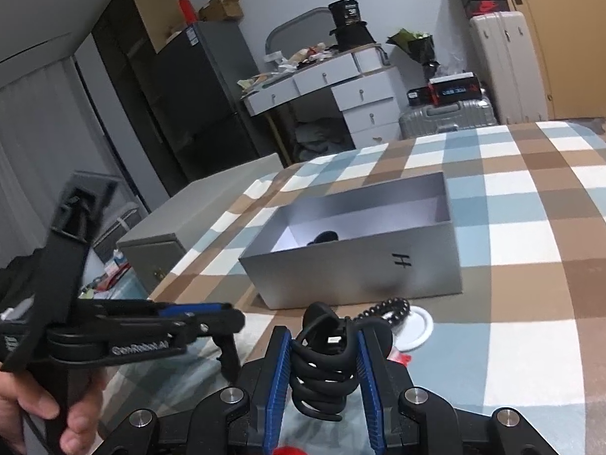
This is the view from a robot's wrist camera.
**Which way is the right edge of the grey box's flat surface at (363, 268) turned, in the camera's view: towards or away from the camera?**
towards

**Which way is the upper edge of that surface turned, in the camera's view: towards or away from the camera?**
towards

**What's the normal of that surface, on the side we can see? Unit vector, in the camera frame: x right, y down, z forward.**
(-0.32, 0.51, -0.80)

